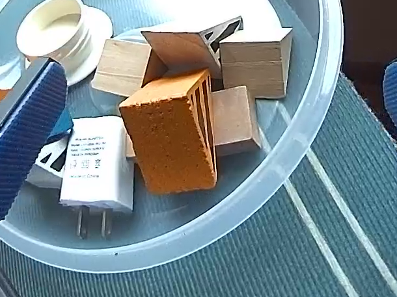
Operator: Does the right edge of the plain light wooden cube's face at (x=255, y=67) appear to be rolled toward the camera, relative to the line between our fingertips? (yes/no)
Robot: yes
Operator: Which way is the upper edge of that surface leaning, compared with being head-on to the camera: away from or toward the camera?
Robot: toward the camera
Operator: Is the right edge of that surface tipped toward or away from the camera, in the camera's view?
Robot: toward the camera
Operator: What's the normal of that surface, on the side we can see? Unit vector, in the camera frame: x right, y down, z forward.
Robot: x=-0.39, y=0.42, z=-0.82
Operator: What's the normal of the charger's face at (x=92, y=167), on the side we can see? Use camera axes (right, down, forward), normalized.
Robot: x=-0.32, y=-0.36, z=-0.87
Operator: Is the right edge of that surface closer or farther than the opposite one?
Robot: closer
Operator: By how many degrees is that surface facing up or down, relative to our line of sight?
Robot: 24 deg up
